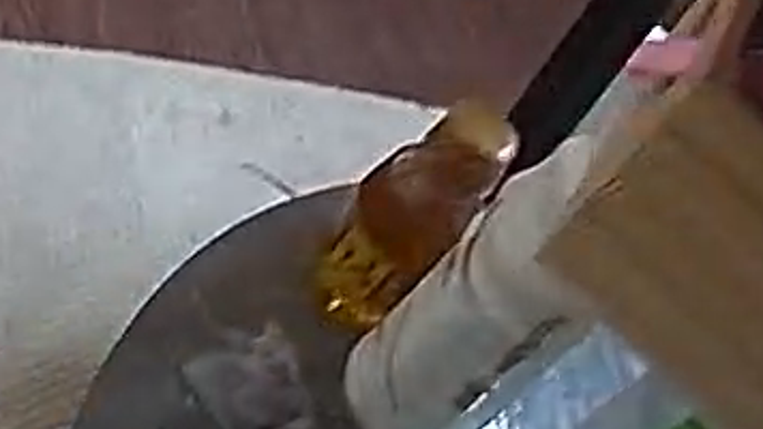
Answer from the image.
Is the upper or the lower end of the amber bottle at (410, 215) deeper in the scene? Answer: Lower.
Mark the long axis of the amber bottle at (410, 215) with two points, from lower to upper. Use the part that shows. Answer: (322, 317) and (496, 113)
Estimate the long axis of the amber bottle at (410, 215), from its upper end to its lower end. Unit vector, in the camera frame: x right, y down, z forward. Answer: [-0.53, 0.62, 0.57]
